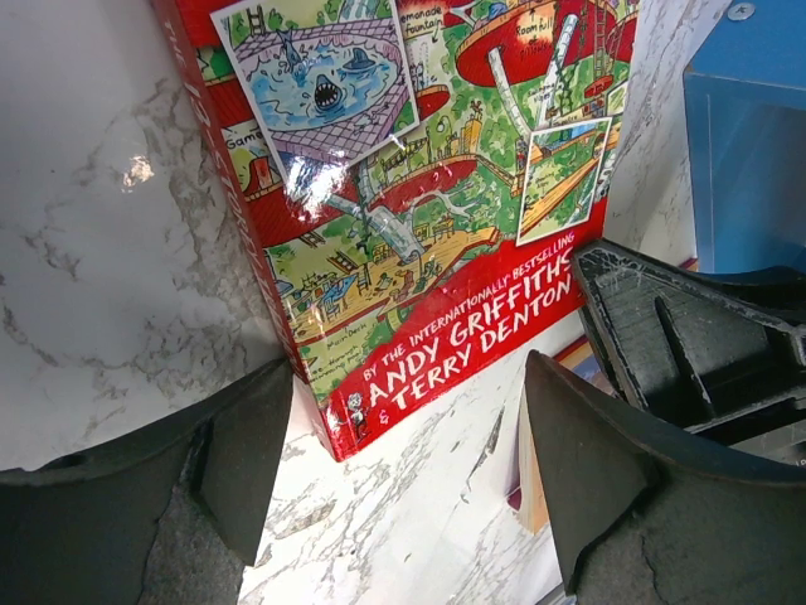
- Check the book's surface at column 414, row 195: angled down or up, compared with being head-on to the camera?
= down
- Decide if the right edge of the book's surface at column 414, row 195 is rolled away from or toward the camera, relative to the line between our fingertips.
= away from the camera
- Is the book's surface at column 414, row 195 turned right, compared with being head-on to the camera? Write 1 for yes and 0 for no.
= 1
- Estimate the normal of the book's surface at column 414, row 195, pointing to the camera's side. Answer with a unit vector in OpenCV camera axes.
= [0.59, 0.47, -0.66]
